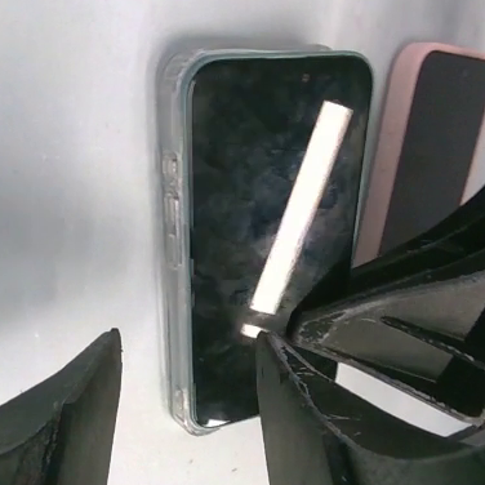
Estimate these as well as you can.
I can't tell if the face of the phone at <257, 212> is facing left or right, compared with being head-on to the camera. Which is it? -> right
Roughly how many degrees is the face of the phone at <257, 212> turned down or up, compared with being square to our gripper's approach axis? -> 25 deg up
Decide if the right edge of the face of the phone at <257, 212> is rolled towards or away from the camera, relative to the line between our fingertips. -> away
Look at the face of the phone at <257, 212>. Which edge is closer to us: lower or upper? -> upper
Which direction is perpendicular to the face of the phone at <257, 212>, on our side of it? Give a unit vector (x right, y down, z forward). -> x=0.50, y=0.31, z=-0.81
